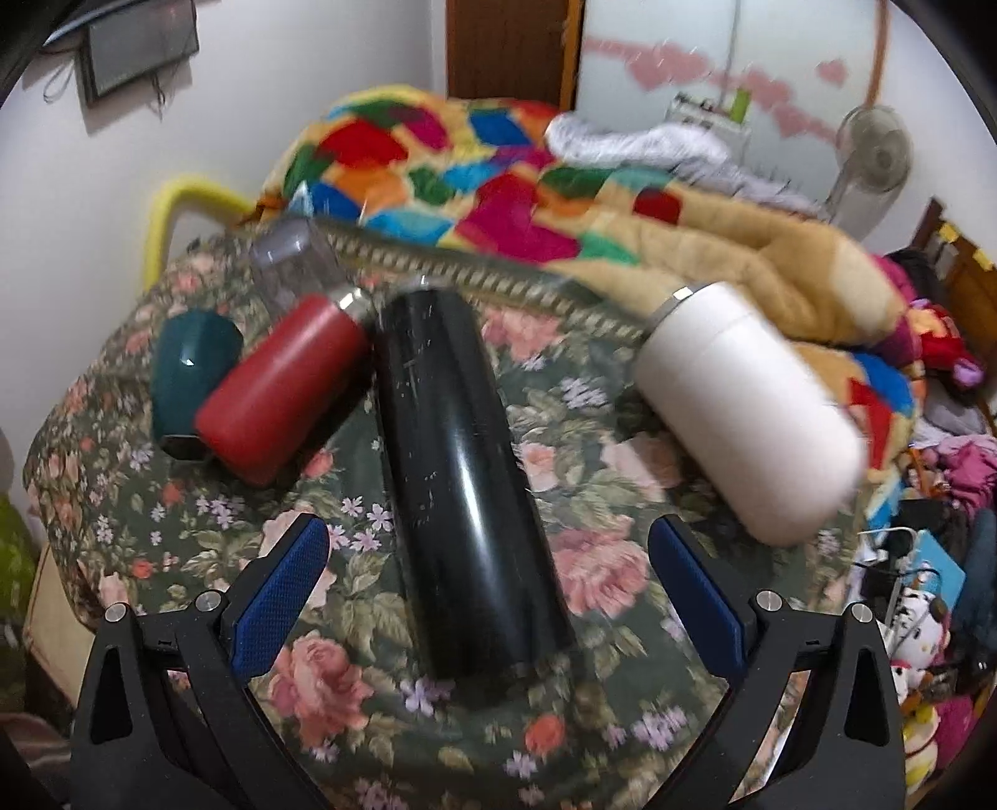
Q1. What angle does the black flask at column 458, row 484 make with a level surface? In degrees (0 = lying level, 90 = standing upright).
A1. 2 degrees.

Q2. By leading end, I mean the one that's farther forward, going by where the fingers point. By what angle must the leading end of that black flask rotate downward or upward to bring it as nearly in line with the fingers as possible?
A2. Turn it 45 degrees down.

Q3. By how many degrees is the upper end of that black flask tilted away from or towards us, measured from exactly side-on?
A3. 27 degrees away.

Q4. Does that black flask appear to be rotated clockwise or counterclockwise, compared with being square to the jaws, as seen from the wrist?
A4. CCW.

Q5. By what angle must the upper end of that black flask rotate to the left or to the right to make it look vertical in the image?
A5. Turn it 14 degrees right.

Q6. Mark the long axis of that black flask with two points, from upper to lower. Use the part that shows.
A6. column 415, row 286 and column 509, row 678

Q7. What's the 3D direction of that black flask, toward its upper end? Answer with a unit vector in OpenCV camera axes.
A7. [-0.26, -0.83, 0.49]

